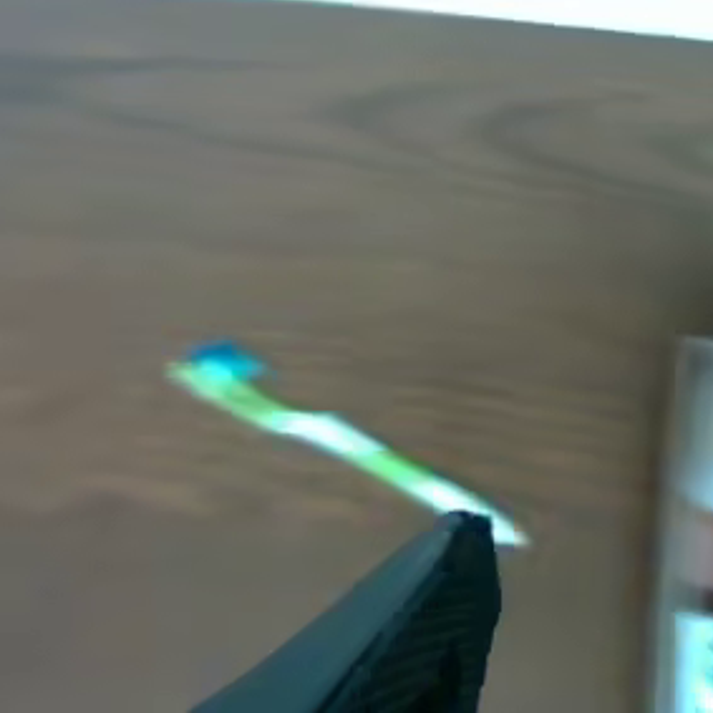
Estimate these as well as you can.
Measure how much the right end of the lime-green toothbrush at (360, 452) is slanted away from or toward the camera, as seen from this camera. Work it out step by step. Ends: right (529, 535); left (176, 360)
Axis, left to right (right, down, forward): (0.81, 0.42, -0.40)
Result: Toward the camera by 22 deg
